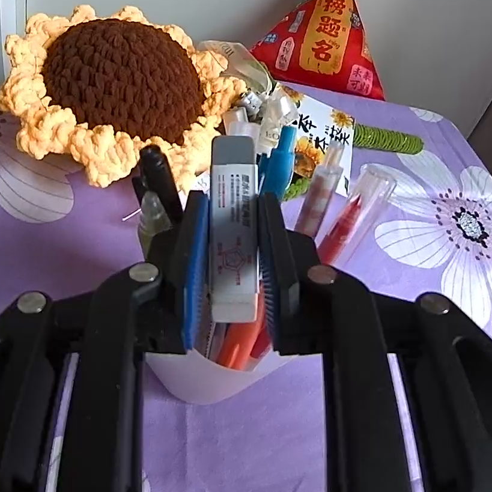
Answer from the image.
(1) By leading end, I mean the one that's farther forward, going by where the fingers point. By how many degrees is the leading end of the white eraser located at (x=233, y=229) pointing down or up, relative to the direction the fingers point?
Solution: Up by 45 degrees.
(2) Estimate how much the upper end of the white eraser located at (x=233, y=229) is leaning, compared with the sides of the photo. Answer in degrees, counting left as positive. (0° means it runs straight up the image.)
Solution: 0
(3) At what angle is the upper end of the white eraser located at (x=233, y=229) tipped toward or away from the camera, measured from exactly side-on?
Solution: Away by 12 degrees.
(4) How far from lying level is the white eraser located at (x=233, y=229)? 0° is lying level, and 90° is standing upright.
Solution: 23 degrees.
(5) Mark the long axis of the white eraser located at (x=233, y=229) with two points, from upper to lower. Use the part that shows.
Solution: (x=233, y=136) and (x=234, y=322)
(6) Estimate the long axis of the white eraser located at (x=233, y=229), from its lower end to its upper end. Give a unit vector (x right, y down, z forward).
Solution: (-0.02, -0.99, 0.15)
